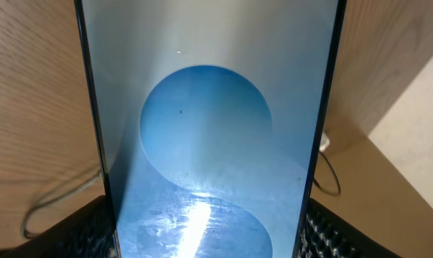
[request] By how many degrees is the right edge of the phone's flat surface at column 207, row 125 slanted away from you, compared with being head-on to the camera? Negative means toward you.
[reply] -3
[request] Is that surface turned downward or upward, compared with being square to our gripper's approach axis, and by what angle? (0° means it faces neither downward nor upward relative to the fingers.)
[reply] up by 7°
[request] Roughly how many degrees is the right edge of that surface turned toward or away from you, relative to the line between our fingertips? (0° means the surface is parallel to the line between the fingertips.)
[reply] toward by 3°
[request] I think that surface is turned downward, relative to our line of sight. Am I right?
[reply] yes
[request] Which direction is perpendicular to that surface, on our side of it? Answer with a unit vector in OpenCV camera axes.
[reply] x=-0.02, y=0.32, z=-0.95
